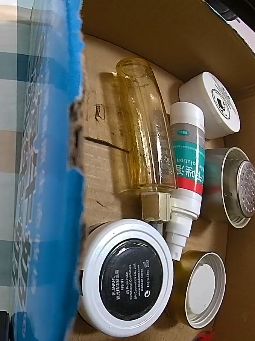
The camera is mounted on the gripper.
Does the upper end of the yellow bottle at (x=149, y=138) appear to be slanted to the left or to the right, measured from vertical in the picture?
To the left.
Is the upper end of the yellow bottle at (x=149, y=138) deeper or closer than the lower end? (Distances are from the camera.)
Deeper.
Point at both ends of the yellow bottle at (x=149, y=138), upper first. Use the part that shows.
(x=130, y=57) and (x=156, y=222)
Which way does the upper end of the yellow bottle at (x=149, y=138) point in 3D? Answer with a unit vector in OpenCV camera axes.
[-0.04, -0.97, 0.24]
